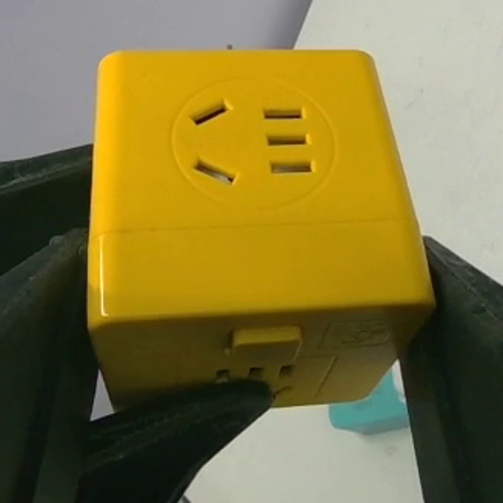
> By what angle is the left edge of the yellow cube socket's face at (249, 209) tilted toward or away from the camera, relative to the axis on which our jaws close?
Toward the camera by 4 degrees.
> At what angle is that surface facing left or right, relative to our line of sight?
Right by 4 degrees.
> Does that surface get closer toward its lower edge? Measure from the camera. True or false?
True.
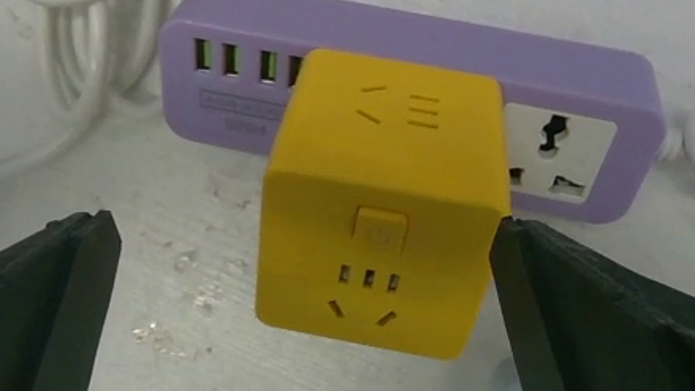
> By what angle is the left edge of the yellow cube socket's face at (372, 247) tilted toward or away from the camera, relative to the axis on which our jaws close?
Away from the camera by 9 degrees.
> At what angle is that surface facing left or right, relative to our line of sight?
Left by 6 degrees.
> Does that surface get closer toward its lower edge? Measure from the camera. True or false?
False.
